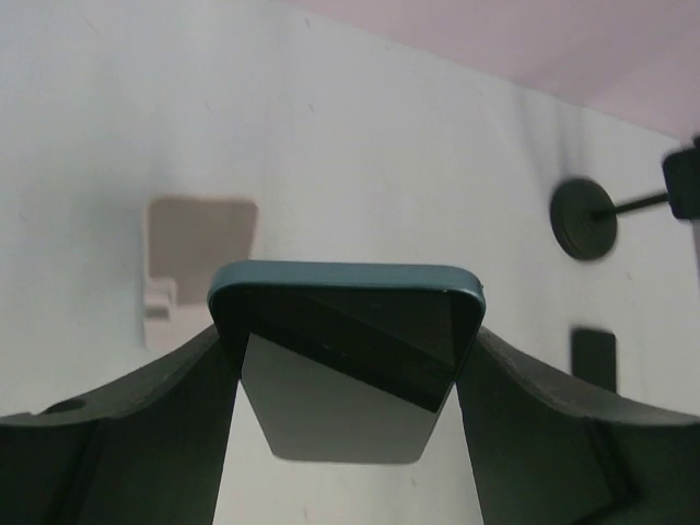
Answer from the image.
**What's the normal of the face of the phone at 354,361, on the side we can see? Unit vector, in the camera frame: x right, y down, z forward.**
(-0.03, 0.75, -0.66)

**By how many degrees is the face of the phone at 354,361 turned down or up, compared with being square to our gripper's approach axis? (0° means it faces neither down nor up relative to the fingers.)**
Up by 1°.

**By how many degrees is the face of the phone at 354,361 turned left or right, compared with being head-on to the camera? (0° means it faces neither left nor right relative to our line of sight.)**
Left by 2°.

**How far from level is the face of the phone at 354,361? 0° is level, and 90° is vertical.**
63°.

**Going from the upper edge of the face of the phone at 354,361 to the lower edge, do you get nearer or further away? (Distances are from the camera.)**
Further away.

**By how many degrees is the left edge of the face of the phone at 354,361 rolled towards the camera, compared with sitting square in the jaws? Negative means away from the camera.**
-1

